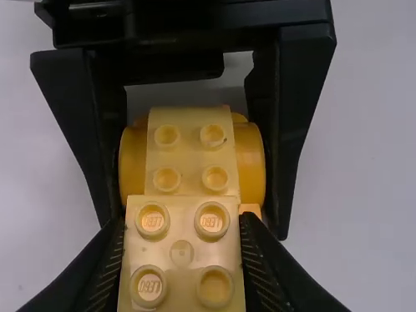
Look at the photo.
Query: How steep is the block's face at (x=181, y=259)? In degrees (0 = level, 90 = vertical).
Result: 6°
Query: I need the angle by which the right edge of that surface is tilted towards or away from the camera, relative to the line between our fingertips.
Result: 1° towards
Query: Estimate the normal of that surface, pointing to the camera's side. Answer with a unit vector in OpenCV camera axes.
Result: (0.05, -0.35, -0.94)
